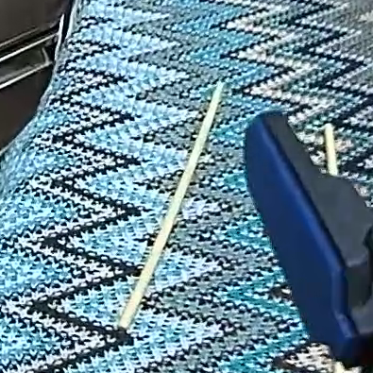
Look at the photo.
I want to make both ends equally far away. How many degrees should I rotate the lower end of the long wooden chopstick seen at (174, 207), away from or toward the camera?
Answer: turn it 38 degrees away from the camera
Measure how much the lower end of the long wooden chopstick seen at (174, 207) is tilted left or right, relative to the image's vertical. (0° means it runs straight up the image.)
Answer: 22 degrees left
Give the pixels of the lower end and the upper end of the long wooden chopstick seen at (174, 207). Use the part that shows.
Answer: (121, 328) and (221, 82)
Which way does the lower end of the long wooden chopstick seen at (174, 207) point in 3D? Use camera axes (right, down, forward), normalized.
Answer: x=-0.27, y=0.73, z=-0.62
